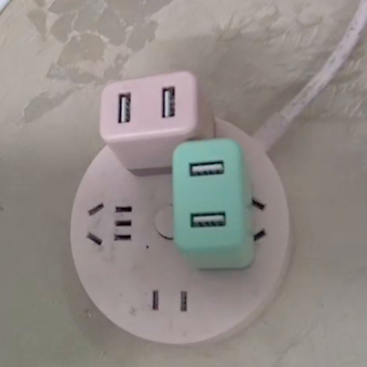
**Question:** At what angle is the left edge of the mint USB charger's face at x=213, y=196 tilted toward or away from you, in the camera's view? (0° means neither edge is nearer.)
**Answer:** away by 7°

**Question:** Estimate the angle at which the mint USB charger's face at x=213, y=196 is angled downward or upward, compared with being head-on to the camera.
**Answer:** up by 14°

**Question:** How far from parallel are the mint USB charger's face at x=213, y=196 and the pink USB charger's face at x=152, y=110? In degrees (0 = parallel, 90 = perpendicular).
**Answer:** 3°

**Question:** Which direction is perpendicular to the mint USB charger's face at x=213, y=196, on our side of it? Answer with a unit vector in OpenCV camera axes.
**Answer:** x=-0.17, y=-0.26, z=-0.95

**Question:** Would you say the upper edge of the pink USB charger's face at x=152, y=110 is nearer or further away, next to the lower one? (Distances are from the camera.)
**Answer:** further away

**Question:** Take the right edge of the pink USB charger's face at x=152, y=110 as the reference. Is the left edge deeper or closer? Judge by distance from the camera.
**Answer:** deeper

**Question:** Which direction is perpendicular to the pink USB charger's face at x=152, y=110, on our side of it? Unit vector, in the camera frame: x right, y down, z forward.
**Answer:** x=-0.21, y=-0.29, z=-0.93

